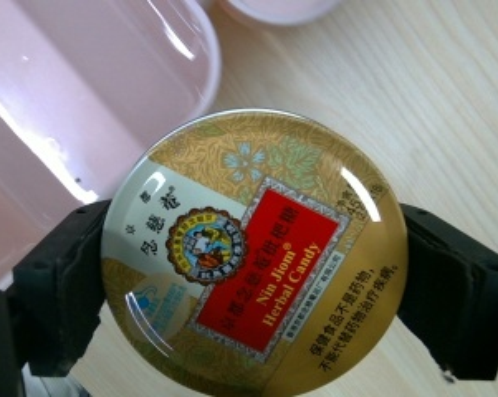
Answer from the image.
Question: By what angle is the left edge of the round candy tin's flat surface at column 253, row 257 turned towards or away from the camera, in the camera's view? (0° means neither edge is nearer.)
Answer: towards by 5 deg

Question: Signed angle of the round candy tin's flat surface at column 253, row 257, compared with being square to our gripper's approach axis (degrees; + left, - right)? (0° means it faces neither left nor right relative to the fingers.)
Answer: 2

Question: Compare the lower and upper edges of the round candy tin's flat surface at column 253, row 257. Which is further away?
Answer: lower

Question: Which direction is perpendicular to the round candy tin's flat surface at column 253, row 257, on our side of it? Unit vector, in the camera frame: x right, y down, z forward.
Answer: x=0.07, y=0.19, z=-0.98

